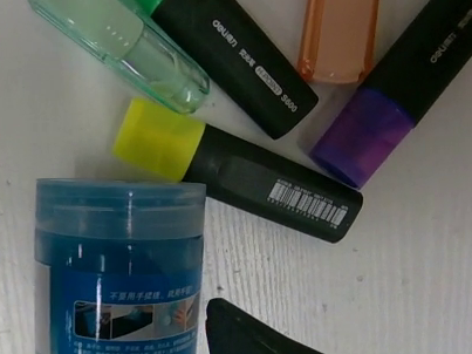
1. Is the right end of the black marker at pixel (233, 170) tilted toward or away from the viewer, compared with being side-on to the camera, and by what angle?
13° away.
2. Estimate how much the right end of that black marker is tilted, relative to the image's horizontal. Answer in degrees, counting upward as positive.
-23
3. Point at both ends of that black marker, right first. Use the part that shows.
(353, 222) and (122, 124)
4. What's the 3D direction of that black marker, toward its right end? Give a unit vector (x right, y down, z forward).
[0.89, 0.40, 0.23]
